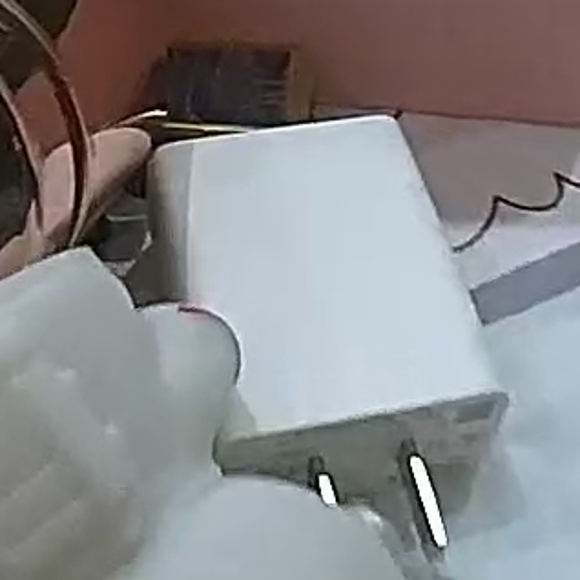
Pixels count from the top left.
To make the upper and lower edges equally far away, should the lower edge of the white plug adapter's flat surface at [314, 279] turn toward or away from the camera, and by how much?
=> Turn it away from the camera by 36 degrees.
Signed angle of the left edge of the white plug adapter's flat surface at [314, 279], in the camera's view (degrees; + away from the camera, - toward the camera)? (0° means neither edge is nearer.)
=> -5
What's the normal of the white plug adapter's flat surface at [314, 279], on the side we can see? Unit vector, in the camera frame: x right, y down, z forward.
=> x=0.05, y=-0.57, z=-0.82
